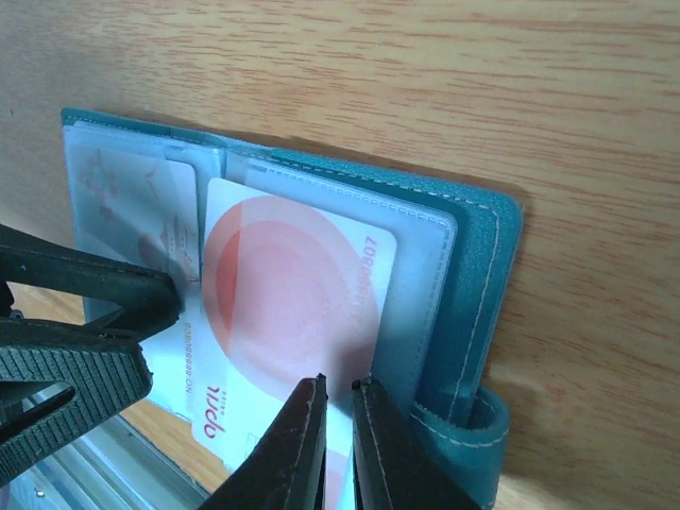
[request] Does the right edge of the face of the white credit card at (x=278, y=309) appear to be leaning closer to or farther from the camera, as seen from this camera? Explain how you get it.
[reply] Normal (right, down, forward): x=-0.52, y=0.19, z=-0.83
Result: closer to the camera
